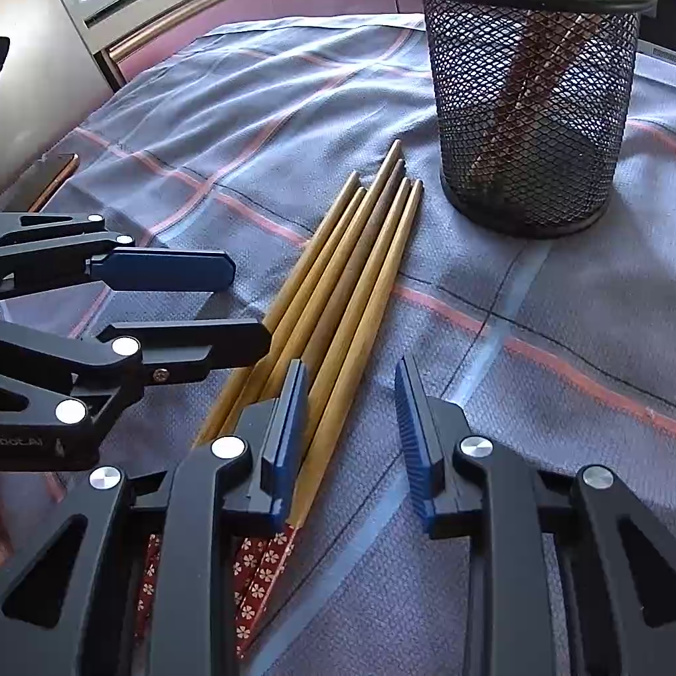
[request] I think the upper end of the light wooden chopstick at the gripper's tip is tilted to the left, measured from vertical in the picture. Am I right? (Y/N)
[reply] N
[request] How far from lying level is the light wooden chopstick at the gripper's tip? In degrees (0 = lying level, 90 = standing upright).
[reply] 0 degrees
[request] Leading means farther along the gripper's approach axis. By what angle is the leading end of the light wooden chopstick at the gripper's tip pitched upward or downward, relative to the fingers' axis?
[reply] 43 degrees upward
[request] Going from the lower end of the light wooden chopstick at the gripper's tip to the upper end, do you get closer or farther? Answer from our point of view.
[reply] Farther
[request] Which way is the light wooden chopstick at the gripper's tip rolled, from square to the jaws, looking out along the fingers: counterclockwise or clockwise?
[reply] Clockwise
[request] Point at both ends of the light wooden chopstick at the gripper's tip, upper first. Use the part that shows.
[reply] [420, 181] and [291, 525]
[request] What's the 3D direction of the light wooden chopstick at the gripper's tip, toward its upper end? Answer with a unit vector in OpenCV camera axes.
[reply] (0.35, -0.87, 0.35)
